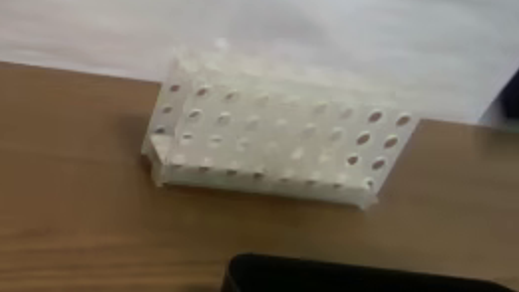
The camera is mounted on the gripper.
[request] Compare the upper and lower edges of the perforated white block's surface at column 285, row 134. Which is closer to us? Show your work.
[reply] Normal (right, down, forward): [0.35, 0.47, -0.81]
Result: the upper edge
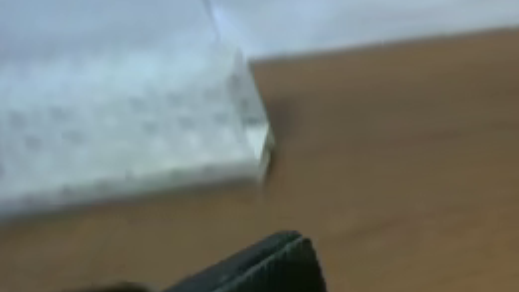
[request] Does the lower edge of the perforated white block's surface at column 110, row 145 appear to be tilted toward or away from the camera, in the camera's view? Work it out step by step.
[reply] Normal (right, down, forward): [-0.21, 0.56, -0.80]
Result: away from the camera
